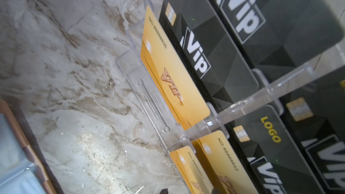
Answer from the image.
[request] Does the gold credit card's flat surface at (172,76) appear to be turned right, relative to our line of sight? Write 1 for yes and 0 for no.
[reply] 0
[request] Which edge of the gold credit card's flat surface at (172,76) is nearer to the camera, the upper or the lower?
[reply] Upper.
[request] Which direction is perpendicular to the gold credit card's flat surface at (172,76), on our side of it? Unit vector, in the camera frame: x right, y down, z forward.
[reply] x=-0.81, y=0.36, z=-0.47
